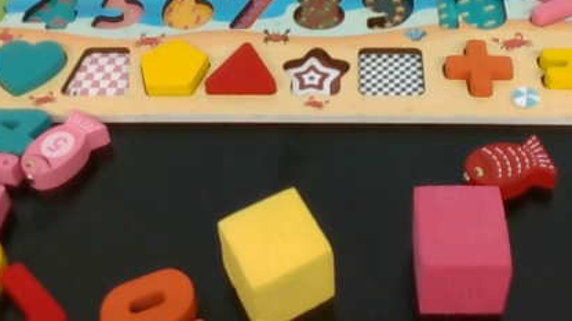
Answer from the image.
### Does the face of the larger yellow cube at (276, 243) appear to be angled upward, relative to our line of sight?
yes

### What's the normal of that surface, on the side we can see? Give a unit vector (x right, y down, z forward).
[-0.05, -0.60, -0.80]

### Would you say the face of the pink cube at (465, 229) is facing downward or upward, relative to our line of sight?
up

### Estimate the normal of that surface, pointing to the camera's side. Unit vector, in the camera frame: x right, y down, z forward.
[-0.09, -0.60, -0.79]

